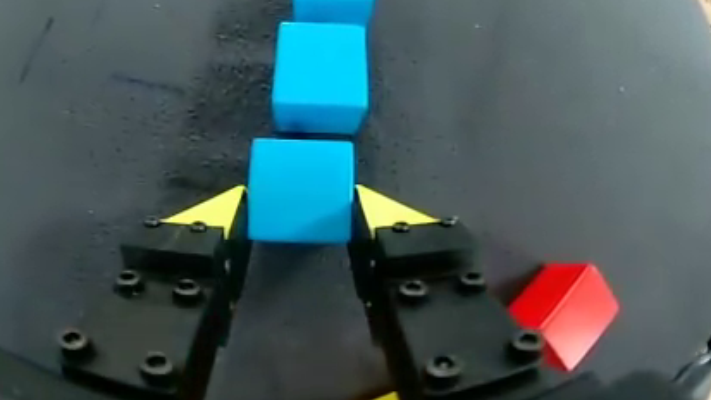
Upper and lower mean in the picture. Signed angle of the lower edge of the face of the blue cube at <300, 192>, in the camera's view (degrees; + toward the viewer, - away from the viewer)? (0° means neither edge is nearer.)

6

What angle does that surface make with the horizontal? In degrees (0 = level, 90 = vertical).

2 degrees

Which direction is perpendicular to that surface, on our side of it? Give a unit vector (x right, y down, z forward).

(0.15, -0.08, -0.98)

